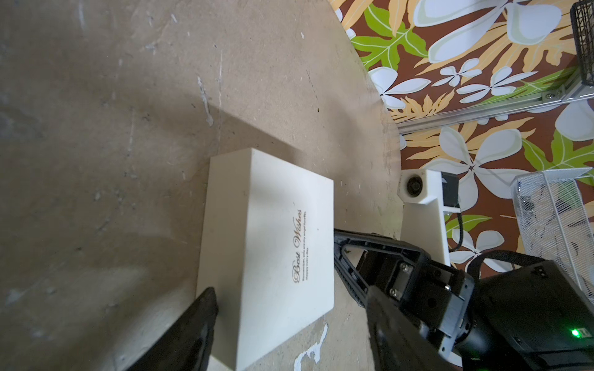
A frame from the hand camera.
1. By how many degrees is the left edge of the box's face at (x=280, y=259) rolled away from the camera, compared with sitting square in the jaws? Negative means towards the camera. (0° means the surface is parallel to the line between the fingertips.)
-52
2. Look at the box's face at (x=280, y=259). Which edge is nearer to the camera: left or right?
left
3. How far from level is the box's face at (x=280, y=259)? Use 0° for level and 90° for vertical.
2 deg
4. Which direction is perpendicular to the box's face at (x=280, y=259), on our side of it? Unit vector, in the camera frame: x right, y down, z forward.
(0.80, -0.07, -0.60)
